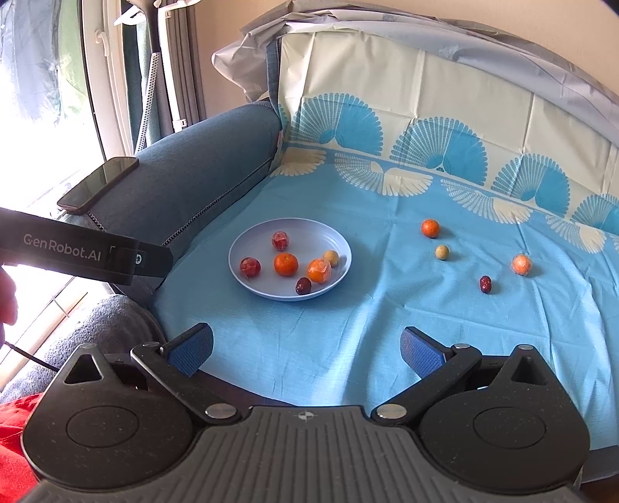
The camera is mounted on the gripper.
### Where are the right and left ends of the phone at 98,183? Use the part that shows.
136,155 and 62,213

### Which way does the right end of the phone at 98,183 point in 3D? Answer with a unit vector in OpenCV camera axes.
(0.21, -0.64, 0.74)

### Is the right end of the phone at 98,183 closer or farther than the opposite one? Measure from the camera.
farther

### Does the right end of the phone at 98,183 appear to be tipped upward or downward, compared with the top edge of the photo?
up

